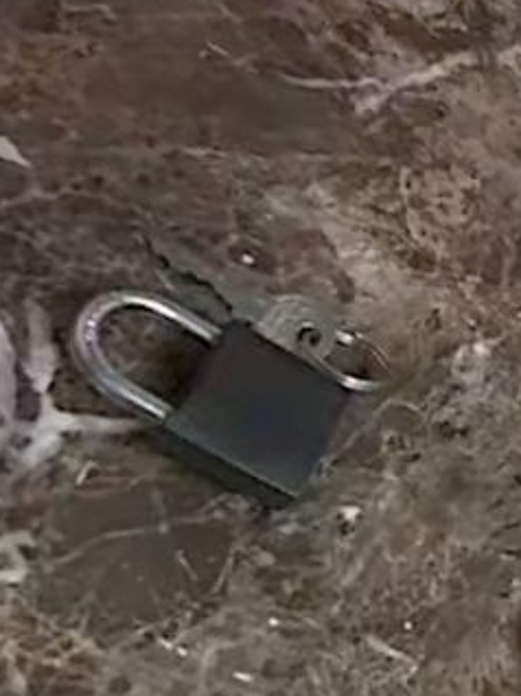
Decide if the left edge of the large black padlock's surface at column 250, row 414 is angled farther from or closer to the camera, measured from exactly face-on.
Closer

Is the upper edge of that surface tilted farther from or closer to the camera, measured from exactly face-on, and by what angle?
Farther by 24 degrees

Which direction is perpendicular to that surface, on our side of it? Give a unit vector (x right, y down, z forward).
[0.41, -0.39, -0.82]

